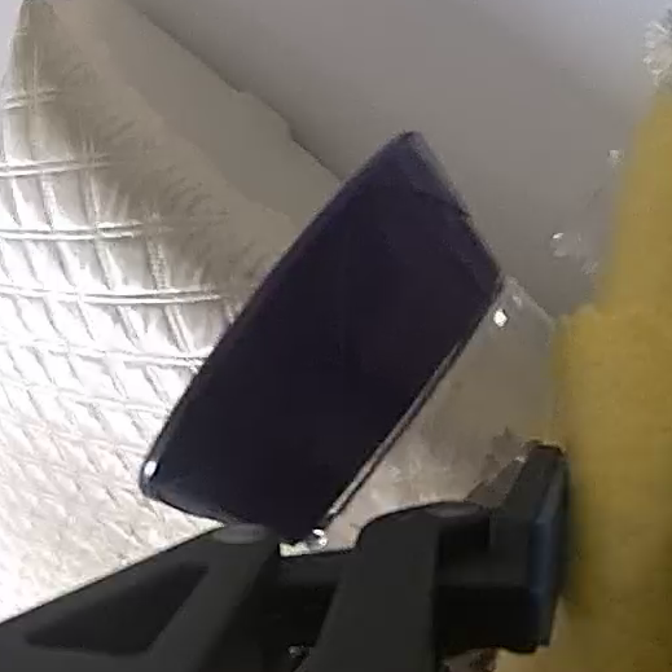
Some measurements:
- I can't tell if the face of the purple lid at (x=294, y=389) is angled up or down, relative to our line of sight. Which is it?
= Down.
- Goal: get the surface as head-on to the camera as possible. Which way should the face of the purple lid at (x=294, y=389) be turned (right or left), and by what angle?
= Turn it left by 5°.
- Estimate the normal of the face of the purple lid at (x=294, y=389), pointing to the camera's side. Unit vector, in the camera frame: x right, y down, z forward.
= x=0.12, y=0.32, z=-0.94
